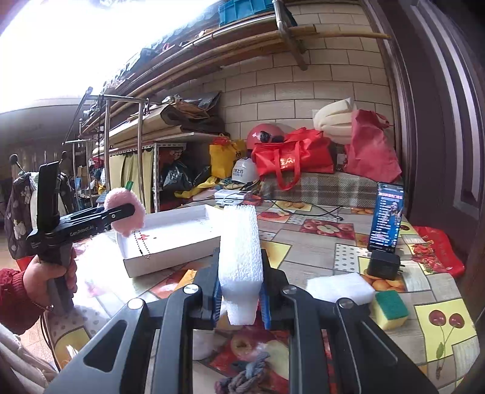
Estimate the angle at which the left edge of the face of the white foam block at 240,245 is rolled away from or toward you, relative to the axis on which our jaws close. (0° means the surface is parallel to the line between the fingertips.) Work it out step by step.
Normal (right, down, forward): [-0.04, -0.80, -0.60]
Line between the fingertips: [1.00, 0.00, 0.01]
Result: Away by 3 degrees

